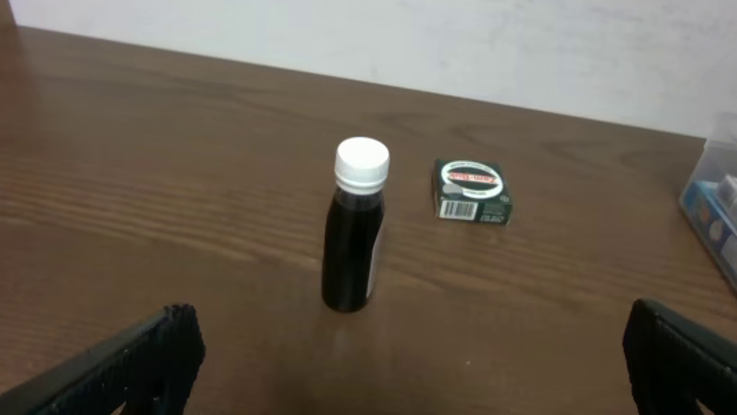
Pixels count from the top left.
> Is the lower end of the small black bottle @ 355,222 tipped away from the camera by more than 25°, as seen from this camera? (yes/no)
yes
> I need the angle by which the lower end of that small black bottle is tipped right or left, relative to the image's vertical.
8° left
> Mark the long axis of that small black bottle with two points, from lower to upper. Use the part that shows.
343,312 and 366,137
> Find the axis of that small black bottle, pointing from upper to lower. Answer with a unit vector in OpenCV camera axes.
[-0.12, 0.85, 0.52]
